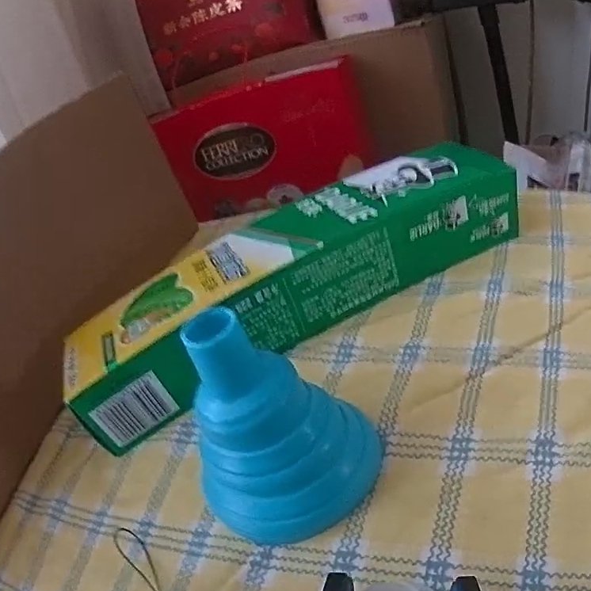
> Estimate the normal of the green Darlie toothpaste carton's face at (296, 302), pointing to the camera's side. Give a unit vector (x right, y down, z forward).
[0.35, 0.39, -0.85]
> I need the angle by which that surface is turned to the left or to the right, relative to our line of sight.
23° to the right.
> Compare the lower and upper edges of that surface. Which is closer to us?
The upper edge.
